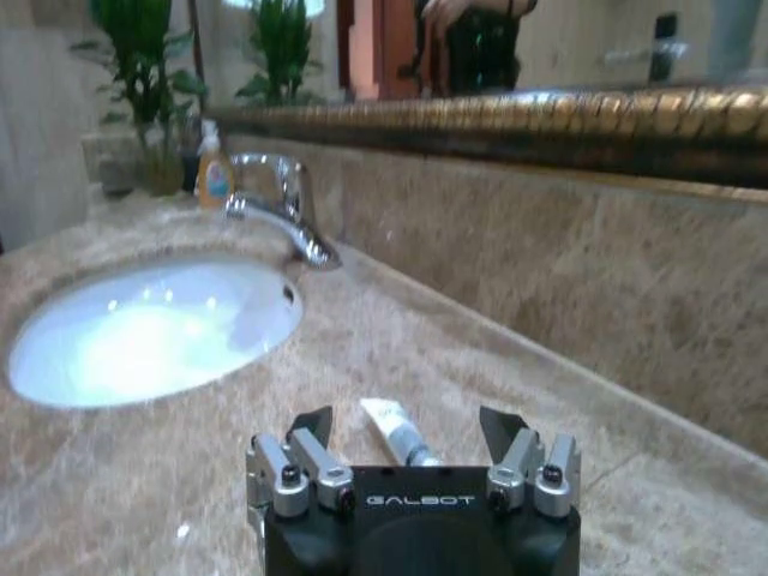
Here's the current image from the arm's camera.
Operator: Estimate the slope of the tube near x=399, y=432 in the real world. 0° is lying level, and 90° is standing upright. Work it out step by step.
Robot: Ends: upper x=365, y=392; lower x=435, y=474
Axis, lower to upper (right, down, forward): x=-0.42, y=-0.15, z=0.90
Up: x=-0.82, y=0.18, z=-0.55
Result: 10°
